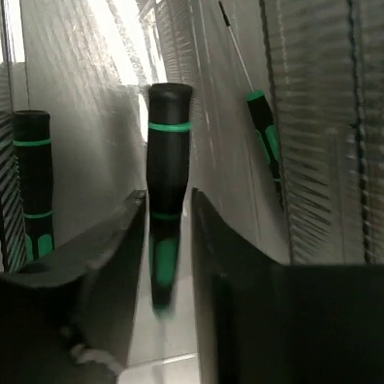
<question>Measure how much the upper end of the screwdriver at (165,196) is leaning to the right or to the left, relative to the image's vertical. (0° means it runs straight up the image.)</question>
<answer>2° to the right</answer>
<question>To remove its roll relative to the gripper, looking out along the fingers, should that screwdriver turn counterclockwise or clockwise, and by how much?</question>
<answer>turn it 2° counterclockwise</answer>
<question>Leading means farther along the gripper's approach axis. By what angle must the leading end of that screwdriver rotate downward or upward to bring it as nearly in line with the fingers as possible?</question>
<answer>turn it 57° downward</answer>
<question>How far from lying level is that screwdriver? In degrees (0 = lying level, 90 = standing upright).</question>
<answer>9°</answer>
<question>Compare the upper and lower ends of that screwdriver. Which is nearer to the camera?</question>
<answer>the upper end</answer>
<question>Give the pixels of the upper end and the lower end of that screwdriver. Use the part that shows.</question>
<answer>(169,83) and (162,315)</answer>
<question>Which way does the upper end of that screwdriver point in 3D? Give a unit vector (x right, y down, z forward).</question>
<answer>(0.05, -0.92, -0.39)</answer>
